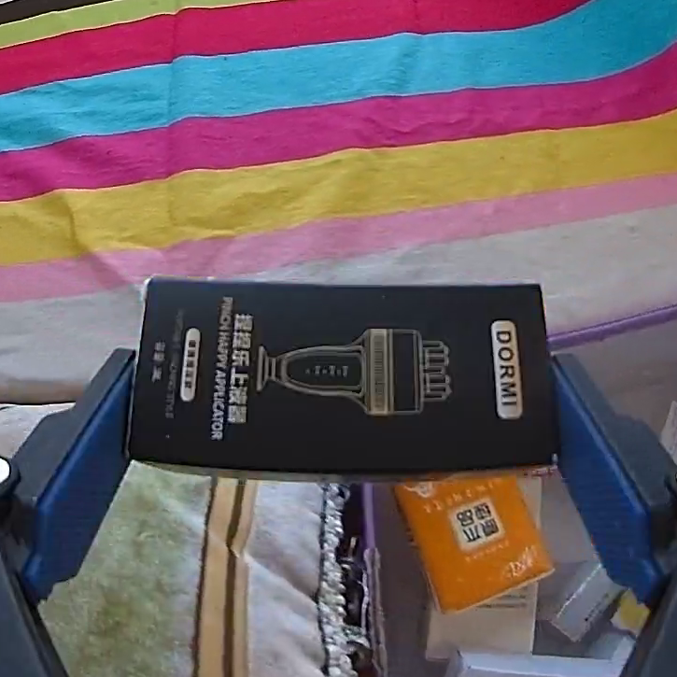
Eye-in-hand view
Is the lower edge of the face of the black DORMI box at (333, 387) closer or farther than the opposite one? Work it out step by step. Normal (right, down, forward): x=0.00, y=-0.31, z=-0.95
Result: Closer
